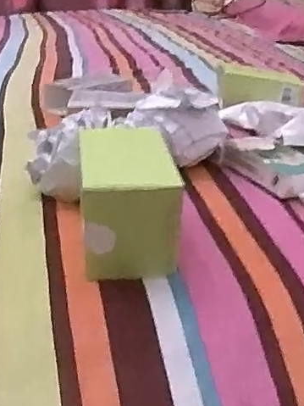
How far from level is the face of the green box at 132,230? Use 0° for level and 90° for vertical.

88 deg

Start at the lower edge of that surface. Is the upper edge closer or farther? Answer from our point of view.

closer

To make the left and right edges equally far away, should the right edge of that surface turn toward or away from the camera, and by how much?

turn it toward the camera by 7 deg

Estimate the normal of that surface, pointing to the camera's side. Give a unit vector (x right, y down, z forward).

x=0.14, y=0.43, z=-0.89

